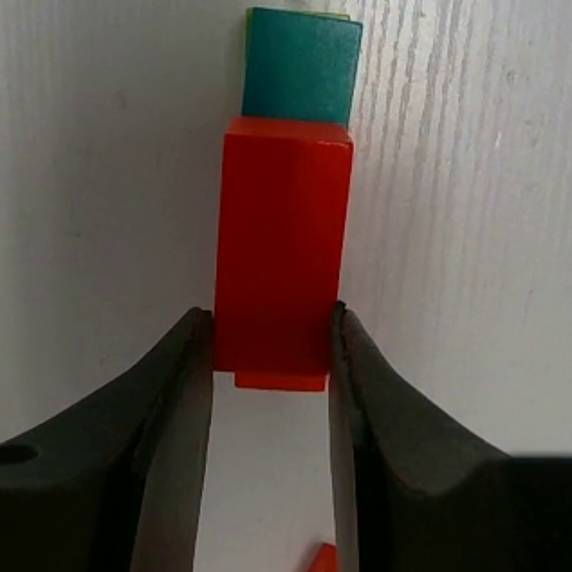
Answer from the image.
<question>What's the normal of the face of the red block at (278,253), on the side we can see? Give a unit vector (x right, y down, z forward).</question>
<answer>(0.00, 0.34, -0.94)</answer>
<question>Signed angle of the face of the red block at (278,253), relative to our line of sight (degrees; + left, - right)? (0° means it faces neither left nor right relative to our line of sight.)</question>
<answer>1</answer>
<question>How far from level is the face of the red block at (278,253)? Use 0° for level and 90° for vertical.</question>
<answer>1°</answer>
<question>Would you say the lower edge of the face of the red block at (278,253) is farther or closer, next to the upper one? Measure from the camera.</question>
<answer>farther</answer>
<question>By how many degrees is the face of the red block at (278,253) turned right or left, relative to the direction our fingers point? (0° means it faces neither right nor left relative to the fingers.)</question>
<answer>right by 2°</answer>
